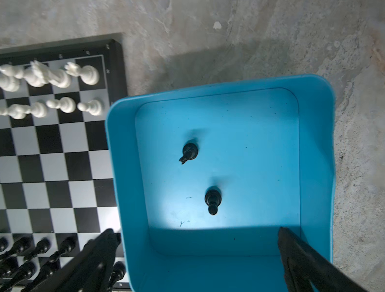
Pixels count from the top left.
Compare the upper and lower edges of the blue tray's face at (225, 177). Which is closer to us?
Upper.
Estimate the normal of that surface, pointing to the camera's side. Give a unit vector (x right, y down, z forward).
(-0.11, 0.15, -0.98)
